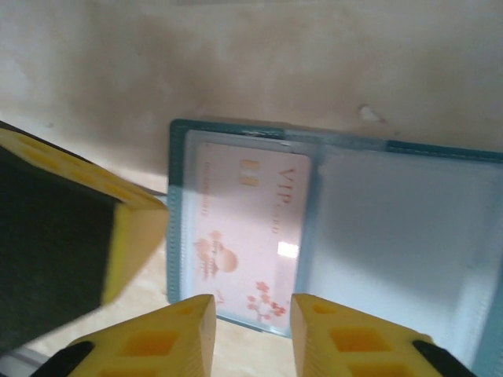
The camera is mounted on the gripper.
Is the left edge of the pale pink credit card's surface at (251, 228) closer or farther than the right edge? farther
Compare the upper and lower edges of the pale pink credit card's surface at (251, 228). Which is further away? lower
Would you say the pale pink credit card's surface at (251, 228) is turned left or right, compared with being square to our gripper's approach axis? left
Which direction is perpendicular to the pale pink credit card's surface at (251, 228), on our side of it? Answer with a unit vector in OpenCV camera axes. [-0.34, 0.19, -0.92]
